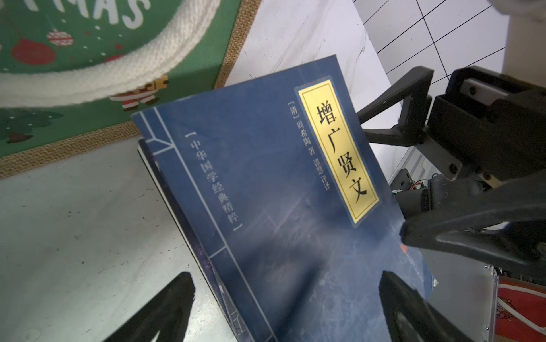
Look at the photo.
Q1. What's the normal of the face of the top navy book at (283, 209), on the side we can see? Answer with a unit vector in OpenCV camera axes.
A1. x=0.42, y=-0.13, z=-0.90

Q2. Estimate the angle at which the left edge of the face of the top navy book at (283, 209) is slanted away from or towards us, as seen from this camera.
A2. 28° towards

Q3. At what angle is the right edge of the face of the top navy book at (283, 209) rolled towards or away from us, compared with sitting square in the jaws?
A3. 28° away

